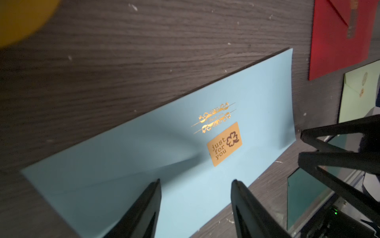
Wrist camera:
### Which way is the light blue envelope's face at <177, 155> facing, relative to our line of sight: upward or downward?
downward

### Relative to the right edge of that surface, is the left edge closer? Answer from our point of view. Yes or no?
yes

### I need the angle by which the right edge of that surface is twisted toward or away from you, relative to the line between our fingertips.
away from me by 28 degrees

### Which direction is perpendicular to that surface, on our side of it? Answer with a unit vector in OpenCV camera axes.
x=0.45, y=0.22, z=-0.87

